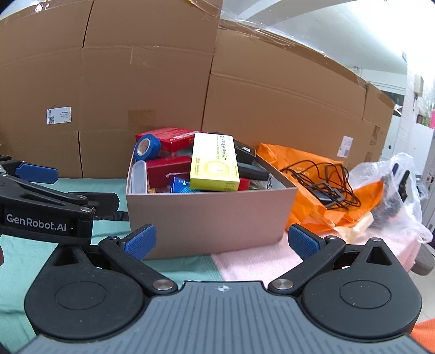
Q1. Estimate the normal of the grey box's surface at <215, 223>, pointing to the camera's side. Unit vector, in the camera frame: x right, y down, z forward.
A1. (0.28, 0.41, -0.87)

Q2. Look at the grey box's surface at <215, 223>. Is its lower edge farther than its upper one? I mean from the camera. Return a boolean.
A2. true

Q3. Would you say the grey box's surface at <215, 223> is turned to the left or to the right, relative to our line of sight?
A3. right

